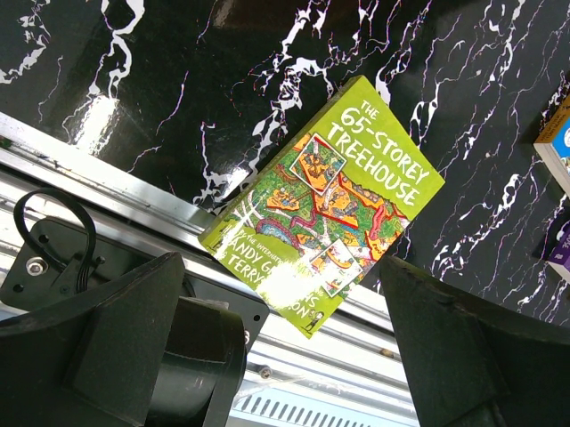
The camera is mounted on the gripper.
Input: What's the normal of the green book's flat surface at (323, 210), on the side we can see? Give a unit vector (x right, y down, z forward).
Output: (0.29, 0.13, -0.95)
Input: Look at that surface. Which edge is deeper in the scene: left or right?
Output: the right edge
